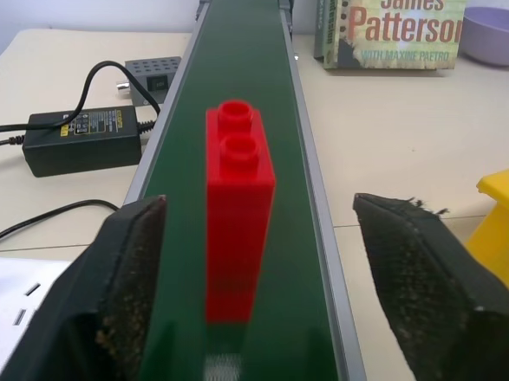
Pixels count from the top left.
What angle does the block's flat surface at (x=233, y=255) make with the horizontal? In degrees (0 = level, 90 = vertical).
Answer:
87 degrees
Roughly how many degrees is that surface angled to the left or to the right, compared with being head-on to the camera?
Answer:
right by 5 degrees
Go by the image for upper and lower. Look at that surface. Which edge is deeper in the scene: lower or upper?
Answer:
lower
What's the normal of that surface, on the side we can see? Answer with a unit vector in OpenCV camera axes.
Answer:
[0.10, 0.66, -0.75]
